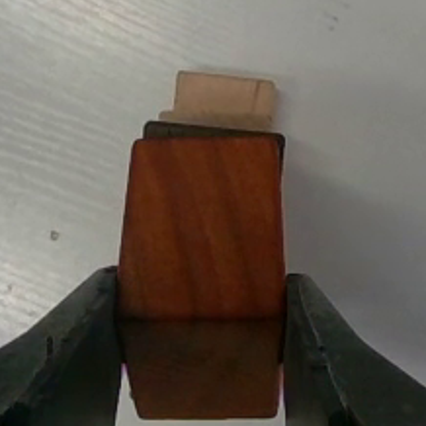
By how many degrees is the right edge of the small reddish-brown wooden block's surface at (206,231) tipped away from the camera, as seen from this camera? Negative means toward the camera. -1
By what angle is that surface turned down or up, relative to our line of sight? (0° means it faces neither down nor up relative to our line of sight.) 32 degrees up
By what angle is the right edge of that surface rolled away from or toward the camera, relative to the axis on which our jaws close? 1 degree away from the camera
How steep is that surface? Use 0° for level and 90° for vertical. 39 degrees
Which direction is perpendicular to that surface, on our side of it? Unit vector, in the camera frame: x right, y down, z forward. [-0.01, -0.55, -0.84]
